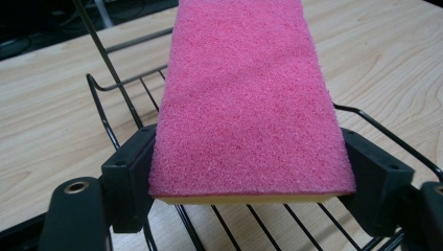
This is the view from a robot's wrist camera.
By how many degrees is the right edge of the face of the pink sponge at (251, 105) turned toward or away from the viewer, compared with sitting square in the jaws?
toward the viewer by 1 deg

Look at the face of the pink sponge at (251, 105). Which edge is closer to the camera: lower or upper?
the lower edge

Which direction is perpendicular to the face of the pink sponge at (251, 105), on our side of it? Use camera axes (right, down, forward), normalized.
(-0.02, -0.49, -0.87)

